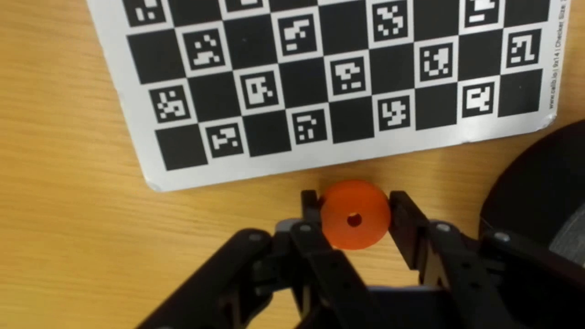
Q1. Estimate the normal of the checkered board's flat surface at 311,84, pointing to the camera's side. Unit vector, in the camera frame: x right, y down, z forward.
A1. (0.07, 0.32, -0.95)

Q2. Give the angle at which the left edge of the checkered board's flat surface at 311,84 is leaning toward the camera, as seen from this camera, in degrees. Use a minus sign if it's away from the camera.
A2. 7

